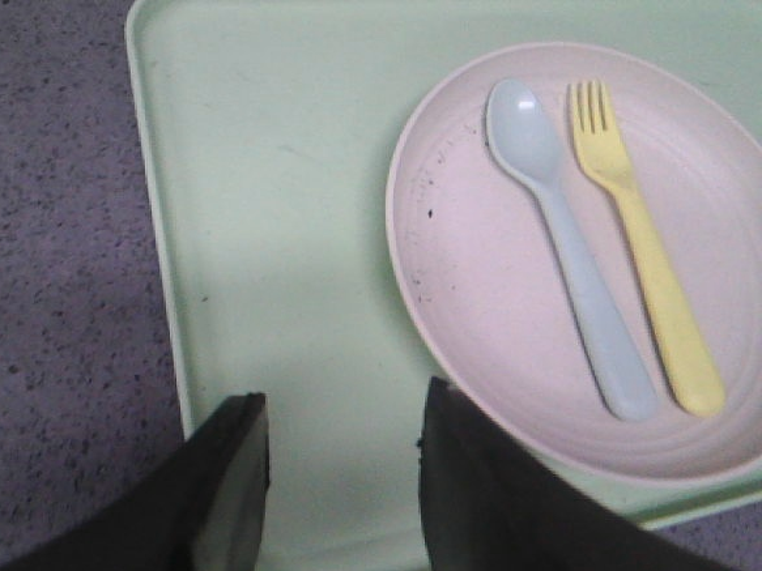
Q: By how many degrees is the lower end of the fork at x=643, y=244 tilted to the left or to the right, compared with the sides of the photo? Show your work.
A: Ends: lower x=711, y=415; upper x=579, y=81
Result: to the right by 22°
